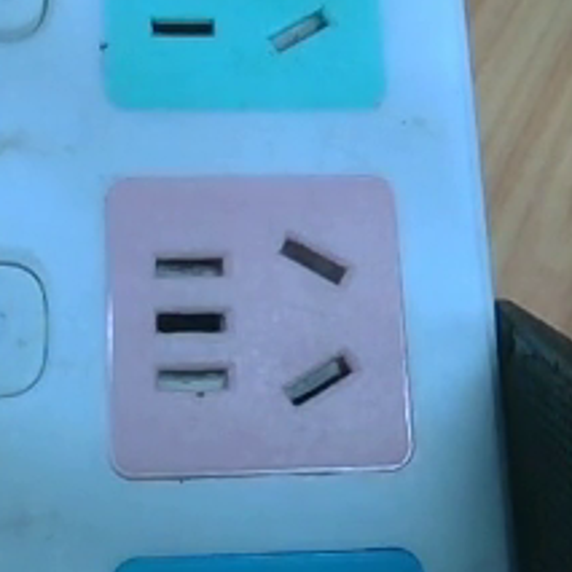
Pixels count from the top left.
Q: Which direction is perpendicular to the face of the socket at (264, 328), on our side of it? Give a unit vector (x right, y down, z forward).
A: [0.17, -0.18, -0.97]
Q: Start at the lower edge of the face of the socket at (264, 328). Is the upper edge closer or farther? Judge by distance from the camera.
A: Farther
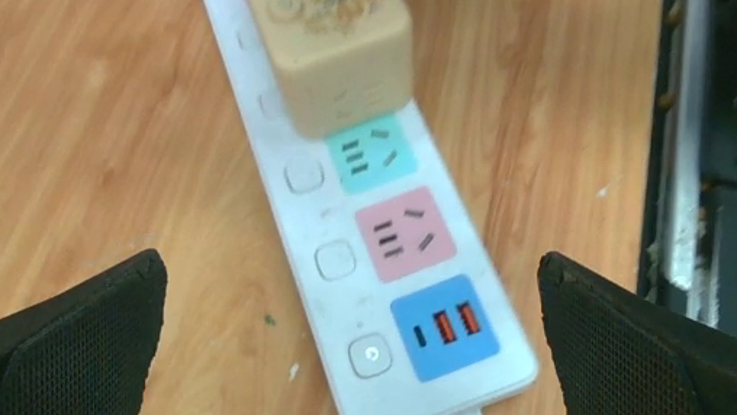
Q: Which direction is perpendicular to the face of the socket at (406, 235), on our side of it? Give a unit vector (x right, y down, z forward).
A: [-0.07, -0.37, -0.93]
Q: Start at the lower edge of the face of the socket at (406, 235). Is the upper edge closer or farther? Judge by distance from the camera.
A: Farther
